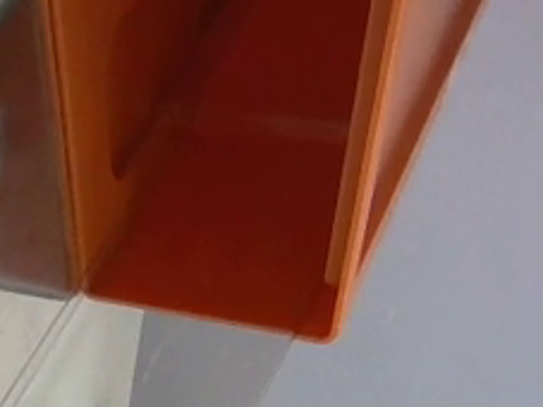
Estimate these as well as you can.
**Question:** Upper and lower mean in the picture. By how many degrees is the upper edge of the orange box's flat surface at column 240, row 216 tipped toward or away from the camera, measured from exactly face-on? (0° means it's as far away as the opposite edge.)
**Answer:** Away by 45°.

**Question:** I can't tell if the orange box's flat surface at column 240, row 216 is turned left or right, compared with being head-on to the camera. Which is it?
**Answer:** Left.

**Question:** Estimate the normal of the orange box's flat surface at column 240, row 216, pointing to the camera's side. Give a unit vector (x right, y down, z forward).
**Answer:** (-0.13, -0.71, -0.69)

